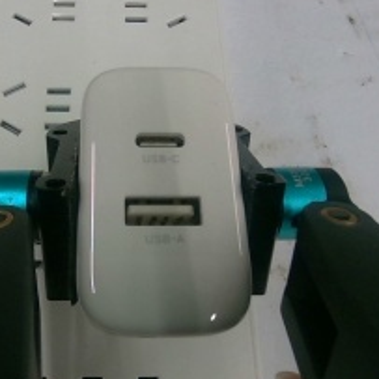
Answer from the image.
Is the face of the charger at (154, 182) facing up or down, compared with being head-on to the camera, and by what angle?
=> 15 degrees up.
